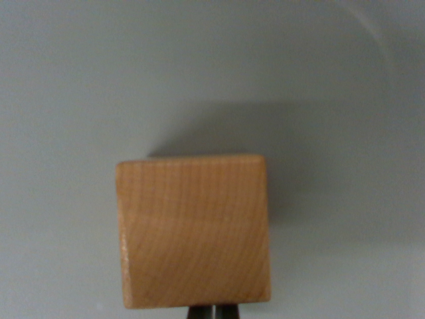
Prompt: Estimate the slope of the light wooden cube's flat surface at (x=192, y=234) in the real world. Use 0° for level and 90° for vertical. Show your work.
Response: Normal (right, down, forward): (-0.01, 0.06, -1.00)
Up: (-0.01, 0.04, -1.00)
Result: 1 degree

